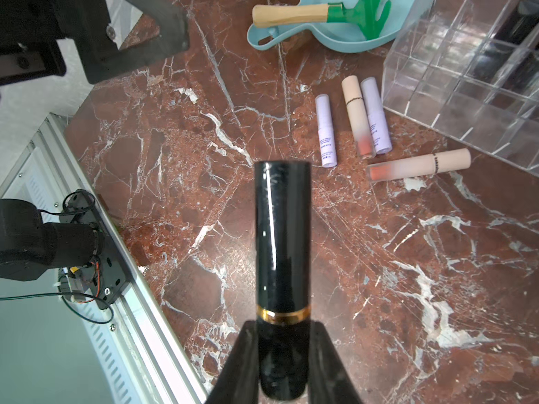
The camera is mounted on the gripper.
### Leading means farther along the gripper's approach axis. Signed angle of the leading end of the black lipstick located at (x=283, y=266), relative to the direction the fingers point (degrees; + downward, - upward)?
-68

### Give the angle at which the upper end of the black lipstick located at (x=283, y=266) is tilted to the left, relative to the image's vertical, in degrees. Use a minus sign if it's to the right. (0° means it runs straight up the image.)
-1

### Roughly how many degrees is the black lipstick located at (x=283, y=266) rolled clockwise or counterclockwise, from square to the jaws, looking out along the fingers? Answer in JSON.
{"direction": "none", "degrees": 0}

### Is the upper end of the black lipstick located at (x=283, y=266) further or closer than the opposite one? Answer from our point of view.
Closer

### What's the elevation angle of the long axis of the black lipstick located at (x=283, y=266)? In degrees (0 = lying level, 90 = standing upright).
13 degrees

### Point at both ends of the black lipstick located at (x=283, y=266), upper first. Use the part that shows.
(x=284, y=160) and (x=282, y=401)

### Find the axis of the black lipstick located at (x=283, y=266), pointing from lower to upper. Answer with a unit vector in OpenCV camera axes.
(0.00, -0.99, -0.11)

